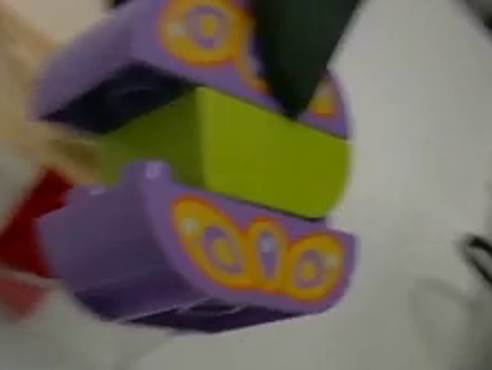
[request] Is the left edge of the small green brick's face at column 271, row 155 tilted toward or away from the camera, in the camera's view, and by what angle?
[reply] toward by 50°
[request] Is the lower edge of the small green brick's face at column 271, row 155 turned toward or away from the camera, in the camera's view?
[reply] toward
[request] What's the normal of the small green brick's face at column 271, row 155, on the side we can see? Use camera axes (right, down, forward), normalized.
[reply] (0.73, -0.23, -0.65)
